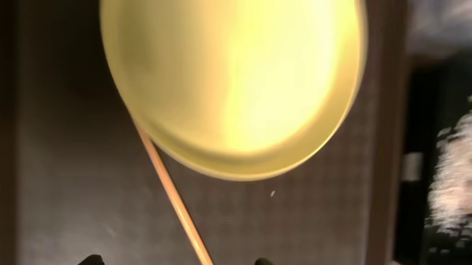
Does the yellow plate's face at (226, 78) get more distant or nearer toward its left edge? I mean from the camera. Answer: Nearer.
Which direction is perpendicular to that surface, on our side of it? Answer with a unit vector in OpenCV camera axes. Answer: x=0.47, y=-0.02, z=-0.88
